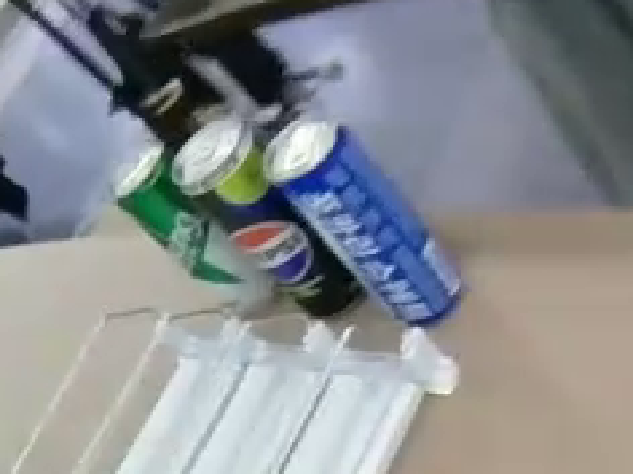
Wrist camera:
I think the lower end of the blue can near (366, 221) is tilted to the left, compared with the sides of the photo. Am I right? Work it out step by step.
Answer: Ends: lower (443, 318); upper (285, 127)
Result: no
